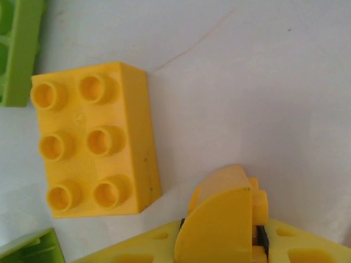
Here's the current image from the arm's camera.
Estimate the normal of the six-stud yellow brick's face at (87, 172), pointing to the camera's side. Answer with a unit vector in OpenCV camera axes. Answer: [-0.30, 0.05, -0.95]
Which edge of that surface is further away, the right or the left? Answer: Left
